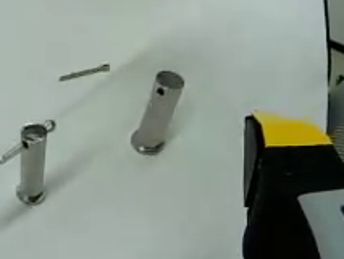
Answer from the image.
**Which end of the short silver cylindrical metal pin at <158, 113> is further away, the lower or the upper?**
the lower end

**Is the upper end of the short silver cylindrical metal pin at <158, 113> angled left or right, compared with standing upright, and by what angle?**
0 degrees

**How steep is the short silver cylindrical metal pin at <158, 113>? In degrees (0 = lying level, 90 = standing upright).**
90 degrees

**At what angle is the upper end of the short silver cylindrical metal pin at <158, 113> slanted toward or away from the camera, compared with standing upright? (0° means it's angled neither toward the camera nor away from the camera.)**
0 degrees

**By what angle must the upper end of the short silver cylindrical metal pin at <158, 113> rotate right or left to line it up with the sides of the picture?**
turn it left by 21 degrees

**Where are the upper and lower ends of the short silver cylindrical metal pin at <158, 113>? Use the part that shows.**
<173, 72> and <142, 153>

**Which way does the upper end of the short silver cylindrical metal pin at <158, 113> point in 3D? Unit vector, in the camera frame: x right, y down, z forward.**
[0.28, -0.67, -0.69]

